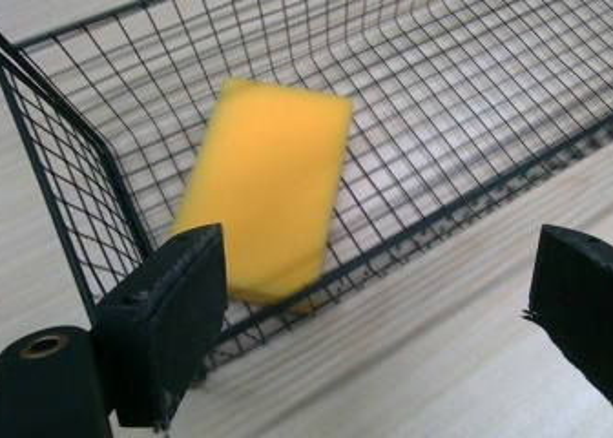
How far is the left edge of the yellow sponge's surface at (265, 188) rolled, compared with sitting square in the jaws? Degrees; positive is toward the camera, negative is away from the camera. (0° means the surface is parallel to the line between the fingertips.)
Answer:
2
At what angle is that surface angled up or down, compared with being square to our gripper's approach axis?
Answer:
up by 38°
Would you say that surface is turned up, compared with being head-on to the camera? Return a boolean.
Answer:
true
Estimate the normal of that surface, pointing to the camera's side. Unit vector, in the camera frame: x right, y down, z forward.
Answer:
(-0.05, -0.34, -0.94)
